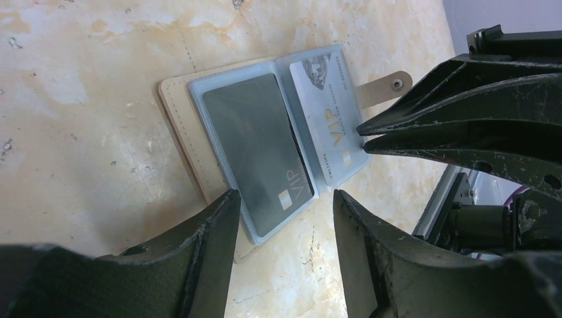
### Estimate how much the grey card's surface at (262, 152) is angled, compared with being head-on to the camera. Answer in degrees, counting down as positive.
-6

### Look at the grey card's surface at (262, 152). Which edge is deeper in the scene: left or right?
right

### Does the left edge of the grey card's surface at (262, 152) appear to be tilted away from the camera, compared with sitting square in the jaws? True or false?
false

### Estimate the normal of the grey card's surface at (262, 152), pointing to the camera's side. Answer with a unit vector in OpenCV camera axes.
(0.67, -0.07, -0.74)

